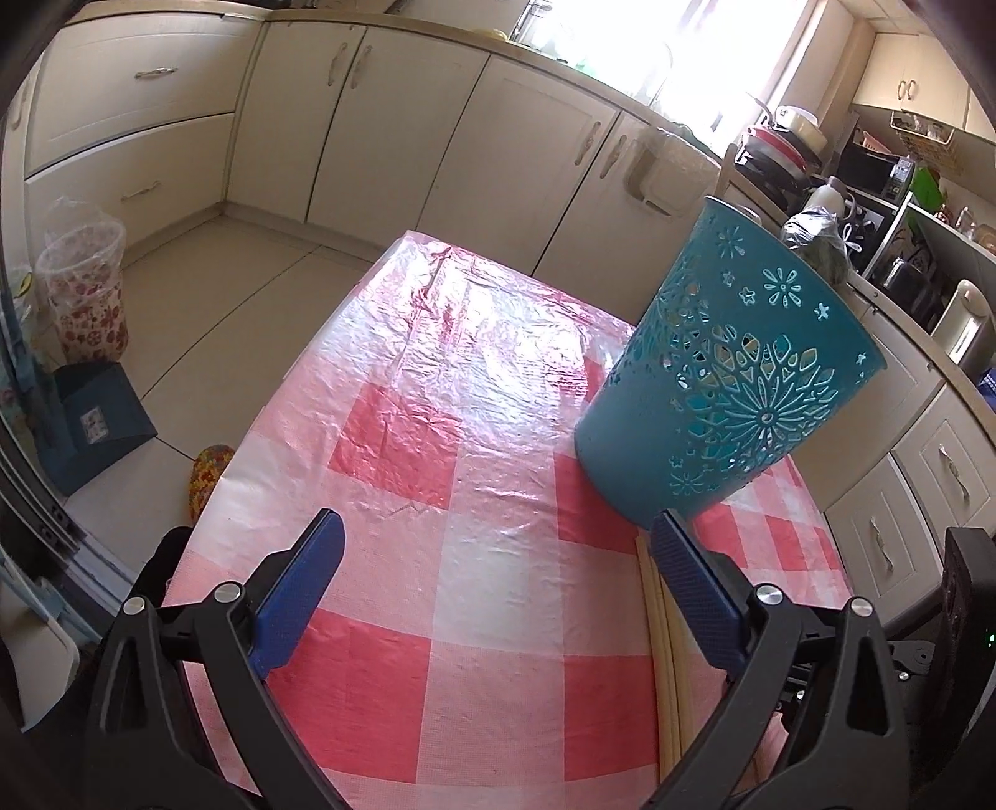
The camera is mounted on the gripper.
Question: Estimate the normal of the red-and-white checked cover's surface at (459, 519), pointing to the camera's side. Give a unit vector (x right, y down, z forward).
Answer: [0.43, -0.66, -0.62]

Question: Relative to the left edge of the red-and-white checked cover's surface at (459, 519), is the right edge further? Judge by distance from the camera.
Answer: Yes.

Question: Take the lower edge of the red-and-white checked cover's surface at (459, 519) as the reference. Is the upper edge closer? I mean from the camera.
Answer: No.

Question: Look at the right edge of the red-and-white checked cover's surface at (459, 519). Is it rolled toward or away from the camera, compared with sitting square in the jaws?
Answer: Away.

